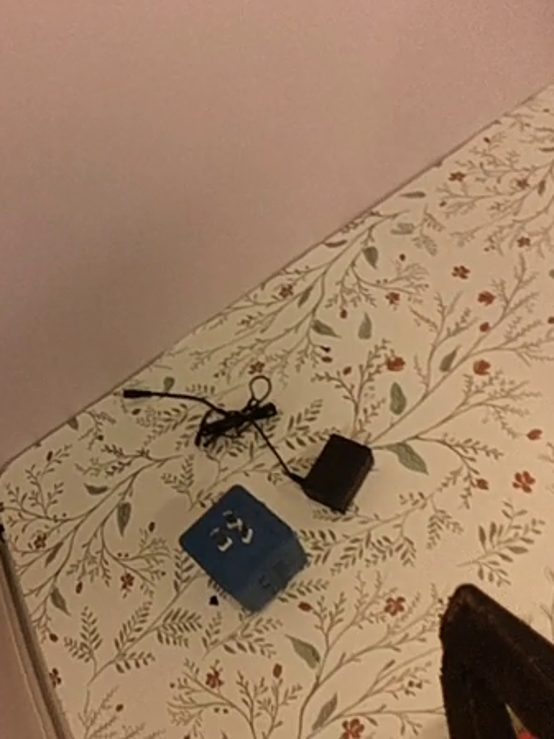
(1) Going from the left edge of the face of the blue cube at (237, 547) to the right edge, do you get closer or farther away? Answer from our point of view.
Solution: closer
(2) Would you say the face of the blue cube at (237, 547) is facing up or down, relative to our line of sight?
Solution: up
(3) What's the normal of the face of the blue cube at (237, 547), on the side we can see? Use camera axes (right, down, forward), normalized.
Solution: x=-0.22, y=-0.56, z=-0.80
